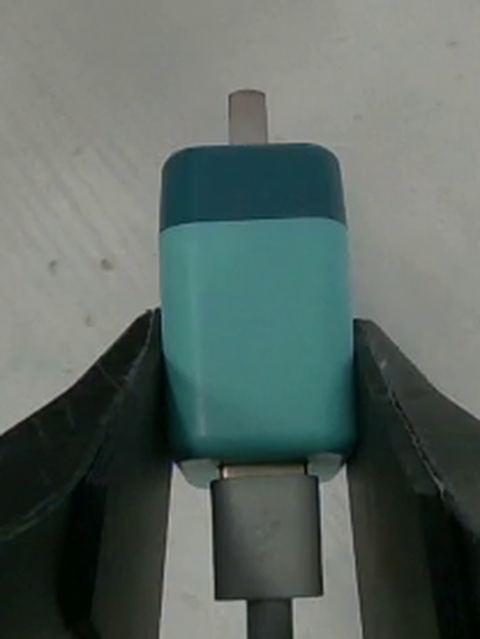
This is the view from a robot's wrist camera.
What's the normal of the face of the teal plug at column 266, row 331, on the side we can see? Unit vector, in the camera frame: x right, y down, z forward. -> (-0.01, -0.19, -0.98)
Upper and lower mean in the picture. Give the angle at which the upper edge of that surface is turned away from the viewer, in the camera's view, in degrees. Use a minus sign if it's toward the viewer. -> 10
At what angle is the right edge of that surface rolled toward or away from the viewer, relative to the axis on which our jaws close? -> away by 1 deg
